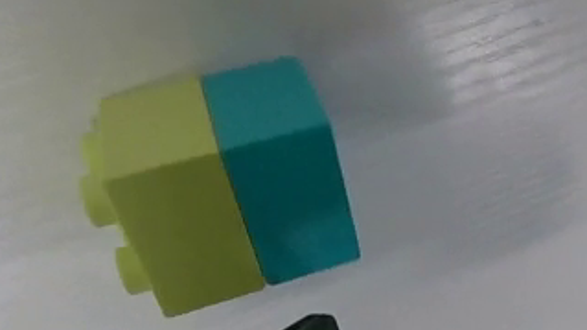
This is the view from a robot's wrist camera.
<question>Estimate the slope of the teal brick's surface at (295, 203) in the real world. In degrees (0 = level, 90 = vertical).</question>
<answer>2°.</answer>
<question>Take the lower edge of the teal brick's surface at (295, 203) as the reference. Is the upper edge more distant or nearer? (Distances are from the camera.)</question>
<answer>Nearer.</answer>
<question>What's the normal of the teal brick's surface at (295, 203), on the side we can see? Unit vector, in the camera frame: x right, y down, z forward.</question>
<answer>[0.19, 0.43, -0.88]</answer>
